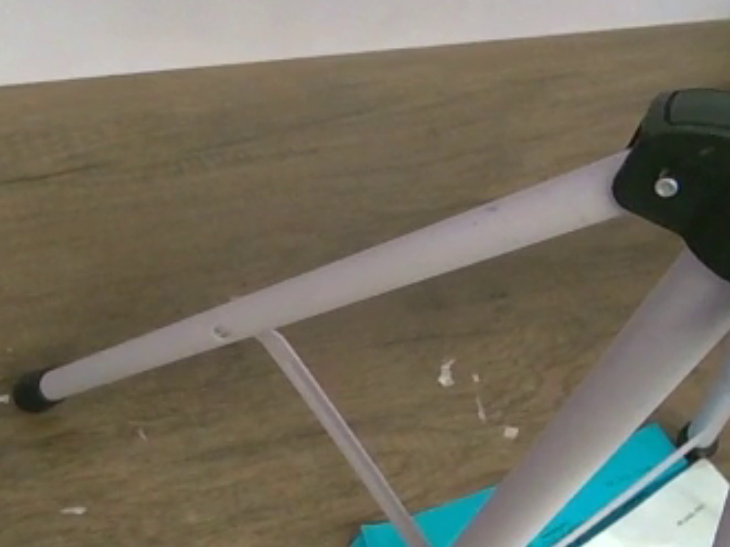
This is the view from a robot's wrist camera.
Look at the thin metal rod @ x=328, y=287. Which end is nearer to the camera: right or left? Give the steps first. Ends: left x=40, y=390; right x=631, y=180
Axis, right to left (right, down, forward): (-0.75, 0.27, 0.61)
Result: the right end
